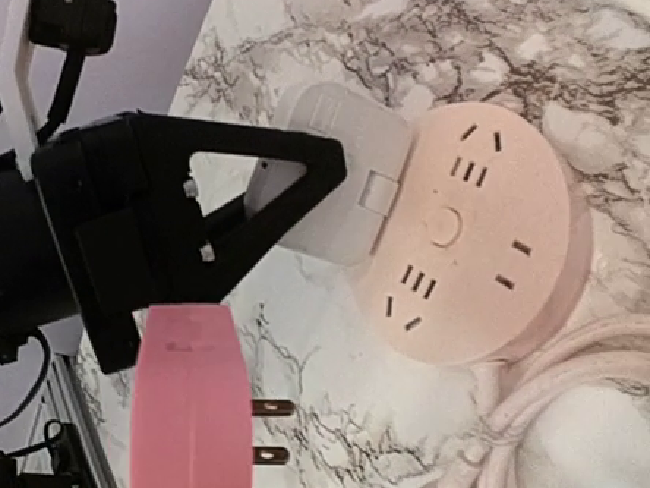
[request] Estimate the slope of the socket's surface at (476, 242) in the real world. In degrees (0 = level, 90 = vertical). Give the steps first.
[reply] Normal (right, down, forward): x=-0.69, y=-0.18, z=-0.70
Up: x=-0.69, y=-0.22, z=-0.69
Result: 3 deg
